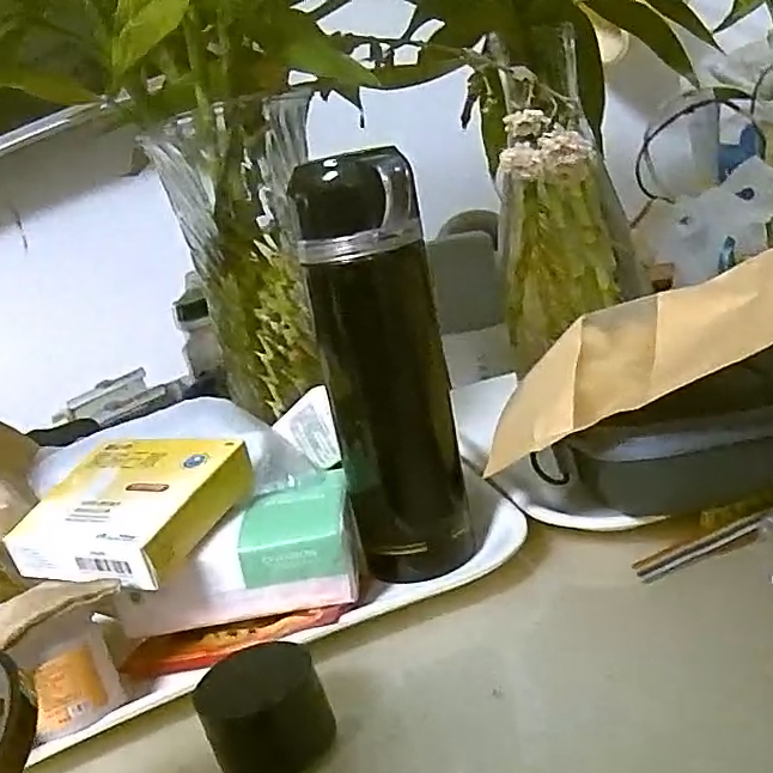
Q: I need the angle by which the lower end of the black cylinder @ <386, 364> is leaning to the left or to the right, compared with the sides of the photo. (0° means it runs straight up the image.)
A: Right by 11°.
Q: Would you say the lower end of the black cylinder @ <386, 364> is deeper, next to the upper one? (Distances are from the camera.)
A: Yep.
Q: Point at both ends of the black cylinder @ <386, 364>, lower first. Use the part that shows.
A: <428, 579> and <348, 153>
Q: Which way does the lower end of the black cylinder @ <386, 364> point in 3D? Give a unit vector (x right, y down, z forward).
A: x=0.19, y=0.93, z=0.30
